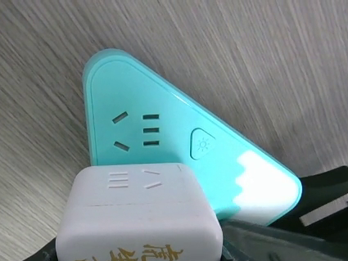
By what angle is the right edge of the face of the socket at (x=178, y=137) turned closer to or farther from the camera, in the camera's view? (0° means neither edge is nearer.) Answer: Farther by 11 deg
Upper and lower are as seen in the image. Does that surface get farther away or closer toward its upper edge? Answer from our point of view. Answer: Closer
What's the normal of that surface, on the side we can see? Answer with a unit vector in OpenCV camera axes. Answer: (0.18, 0.25, -0.95)
